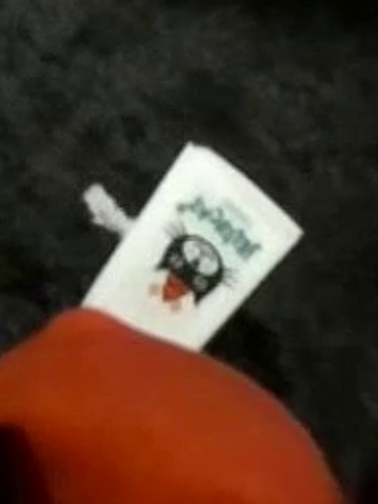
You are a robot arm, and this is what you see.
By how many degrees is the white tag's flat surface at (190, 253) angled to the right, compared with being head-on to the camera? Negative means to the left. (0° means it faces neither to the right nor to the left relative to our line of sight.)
5
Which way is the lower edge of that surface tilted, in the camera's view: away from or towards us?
Away from us
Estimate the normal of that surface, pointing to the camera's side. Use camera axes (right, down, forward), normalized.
x=0.08, y=0.18, z=-0.98
